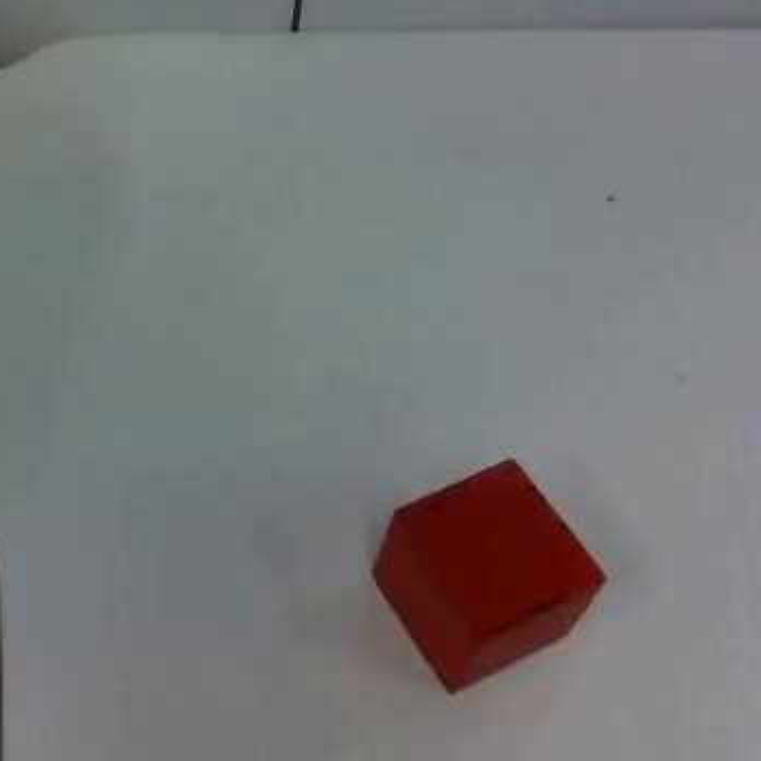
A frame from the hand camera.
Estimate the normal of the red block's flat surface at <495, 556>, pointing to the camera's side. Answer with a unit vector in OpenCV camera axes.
[0.13, -0.56, -0.82]
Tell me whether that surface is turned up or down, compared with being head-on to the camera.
up
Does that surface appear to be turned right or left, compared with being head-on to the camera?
right
